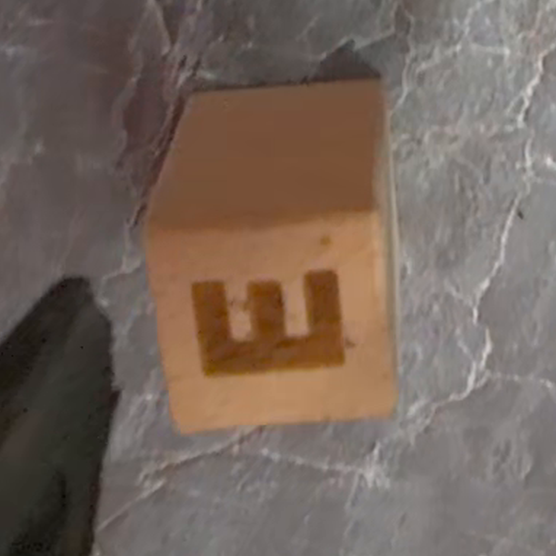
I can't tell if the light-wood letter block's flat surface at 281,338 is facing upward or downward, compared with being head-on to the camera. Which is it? Down
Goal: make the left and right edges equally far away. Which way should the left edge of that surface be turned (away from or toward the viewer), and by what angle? Turn it toward the viewer by 8°
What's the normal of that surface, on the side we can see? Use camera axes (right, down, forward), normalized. (-0.11, 0.64, -0.76)
